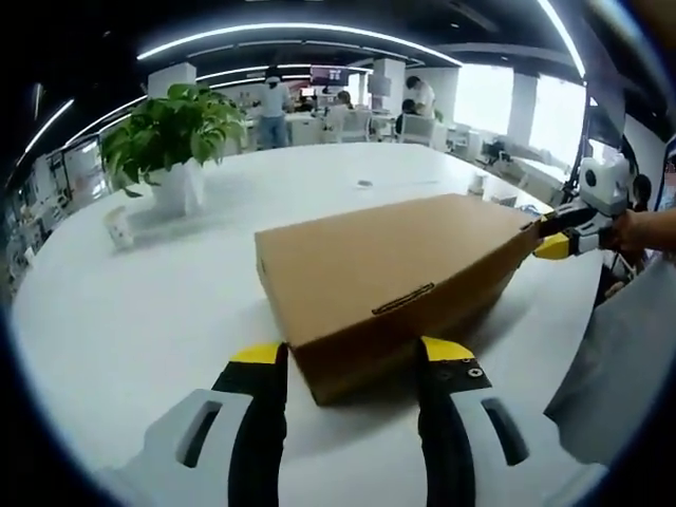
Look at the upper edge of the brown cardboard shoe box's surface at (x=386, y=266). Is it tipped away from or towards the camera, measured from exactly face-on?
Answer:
Away from the camera
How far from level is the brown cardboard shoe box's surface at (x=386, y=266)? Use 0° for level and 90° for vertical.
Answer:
10°
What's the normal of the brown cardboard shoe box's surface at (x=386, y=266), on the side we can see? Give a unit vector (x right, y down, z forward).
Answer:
(-0.08, -0.86, -0.50)
